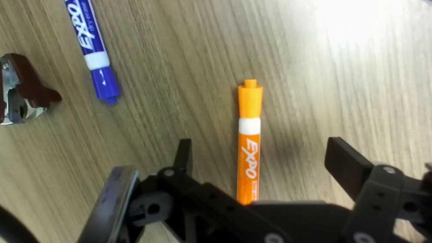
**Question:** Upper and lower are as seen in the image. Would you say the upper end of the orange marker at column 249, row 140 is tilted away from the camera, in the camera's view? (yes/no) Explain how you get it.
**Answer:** Ends: upper column 250, row 79; lower column 247, row 204
Axis, lower to upper (right, down, forward): (-0.01, -0.97, -0.24)
Result: No.

